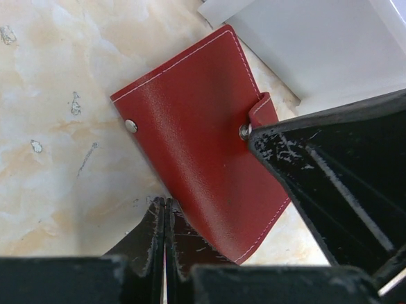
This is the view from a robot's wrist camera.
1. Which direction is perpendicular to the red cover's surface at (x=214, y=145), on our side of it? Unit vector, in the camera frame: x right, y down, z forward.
x=0.50, y=0.00, z=-0.87
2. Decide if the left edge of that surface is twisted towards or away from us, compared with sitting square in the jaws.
towards
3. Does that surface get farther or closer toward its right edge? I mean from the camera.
farther
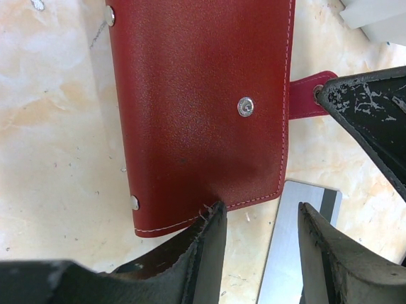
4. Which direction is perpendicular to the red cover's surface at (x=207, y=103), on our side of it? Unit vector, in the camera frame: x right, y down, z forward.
x=0.38, y=0.22, z=-0.90
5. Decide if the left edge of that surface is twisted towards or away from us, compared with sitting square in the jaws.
towards
